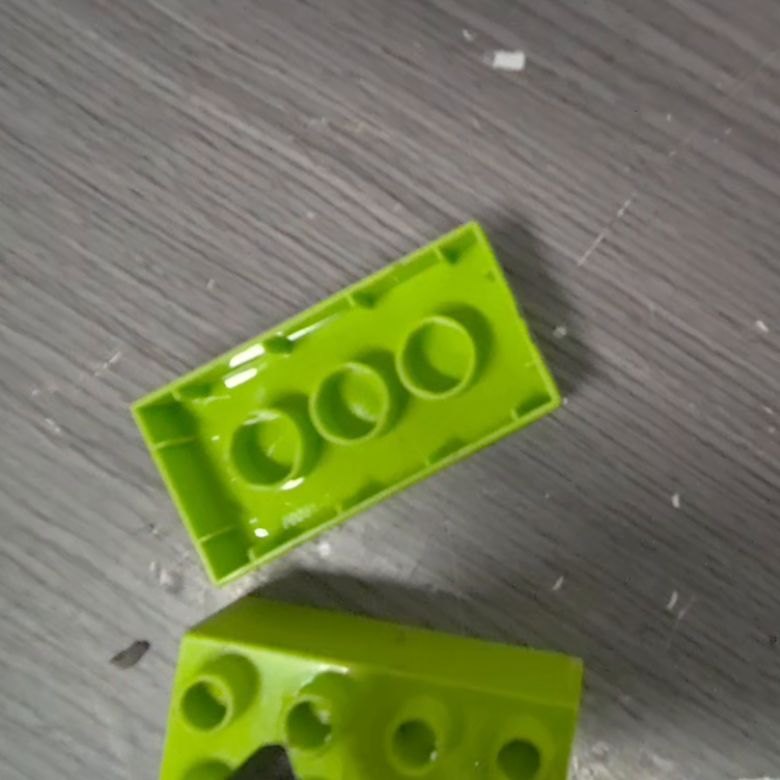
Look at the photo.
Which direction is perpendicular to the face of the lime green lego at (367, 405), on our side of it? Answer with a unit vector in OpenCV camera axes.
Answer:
[-0.29, 0.05, -0.96]
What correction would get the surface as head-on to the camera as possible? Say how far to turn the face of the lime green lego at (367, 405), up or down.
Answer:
Turn it 4° up.
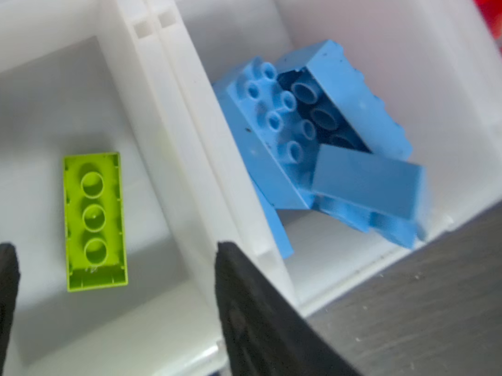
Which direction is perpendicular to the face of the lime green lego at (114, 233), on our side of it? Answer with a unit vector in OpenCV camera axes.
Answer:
[0.51, 0.10, -0.85]
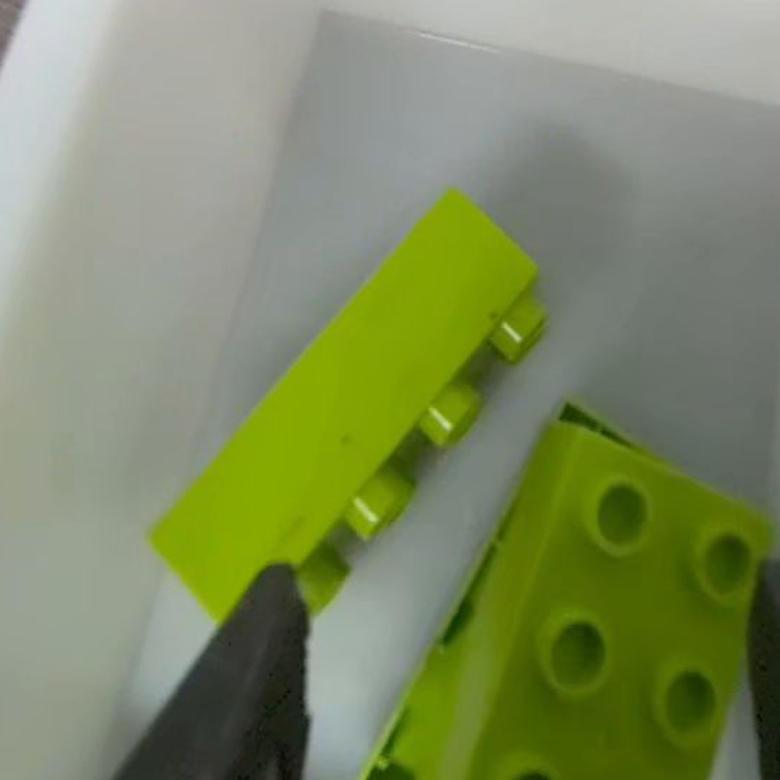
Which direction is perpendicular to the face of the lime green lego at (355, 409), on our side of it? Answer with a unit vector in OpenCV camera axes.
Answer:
[-0.16, -0.07, -0.99]
